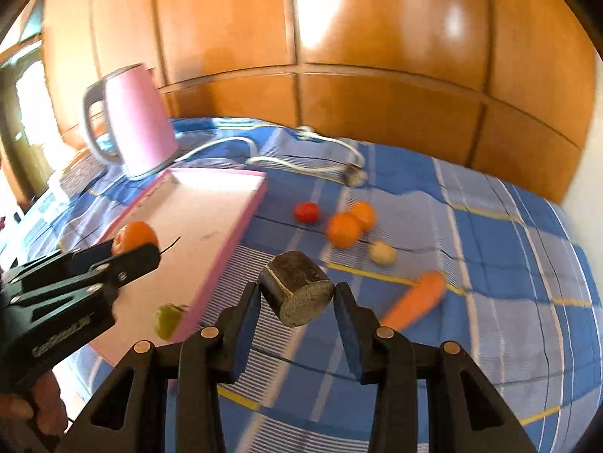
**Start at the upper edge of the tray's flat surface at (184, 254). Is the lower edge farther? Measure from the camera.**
No

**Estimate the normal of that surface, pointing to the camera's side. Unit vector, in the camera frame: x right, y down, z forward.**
x=-0.01, y=-0.72, z=-0.69

